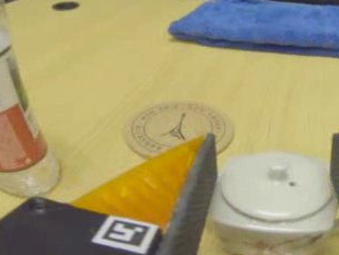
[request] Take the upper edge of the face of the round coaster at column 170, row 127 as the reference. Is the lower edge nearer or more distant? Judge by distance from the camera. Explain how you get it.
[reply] Normal (right, down, forward): x=-0.07, y=-0.78, z=-0.63
Result: nearer
